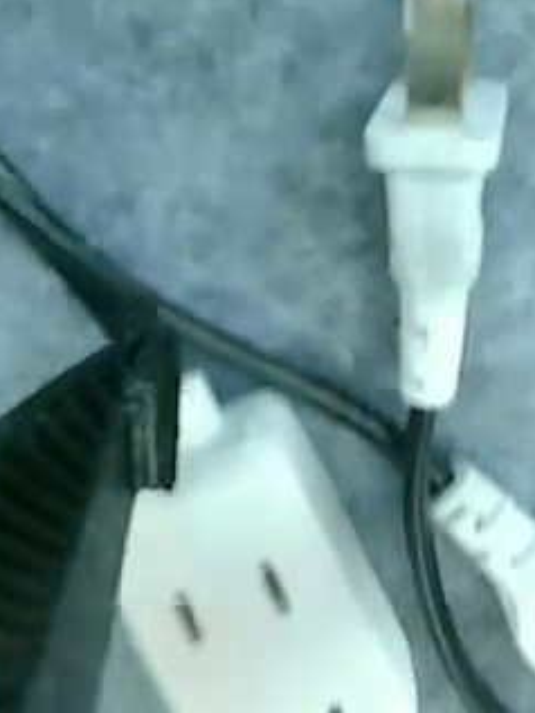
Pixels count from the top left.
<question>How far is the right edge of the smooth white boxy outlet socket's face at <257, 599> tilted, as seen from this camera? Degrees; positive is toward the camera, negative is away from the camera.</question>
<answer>-5</answer>
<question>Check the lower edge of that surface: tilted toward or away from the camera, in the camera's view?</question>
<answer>away from the camera</answer>
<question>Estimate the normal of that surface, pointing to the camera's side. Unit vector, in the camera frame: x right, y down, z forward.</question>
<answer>(0.08, 0.37, -0.93)</answer>
